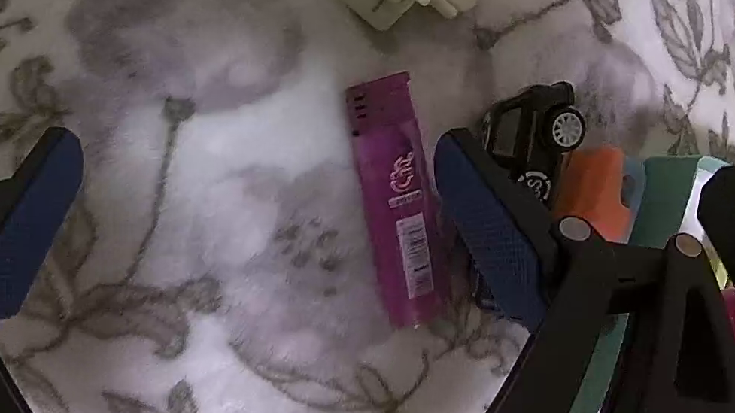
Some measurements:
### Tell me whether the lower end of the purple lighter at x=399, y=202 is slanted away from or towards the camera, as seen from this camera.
Away.

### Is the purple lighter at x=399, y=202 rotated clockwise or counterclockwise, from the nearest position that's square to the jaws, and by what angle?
13° counterclockwise.

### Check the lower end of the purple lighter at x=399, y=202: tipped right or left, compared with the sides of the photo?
Right.

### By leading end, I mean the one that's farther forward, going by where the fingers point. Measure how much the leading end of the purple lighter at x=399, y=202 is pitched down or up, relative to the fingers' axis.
61° up.

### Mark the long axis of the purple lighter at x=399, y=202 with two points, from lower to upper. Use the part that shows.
x=417, y=324 and x=375, y=78

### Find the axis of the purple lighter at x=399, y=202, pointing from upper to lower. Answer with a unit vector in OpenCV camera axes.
x=0.19, y=0.95, z=0.25

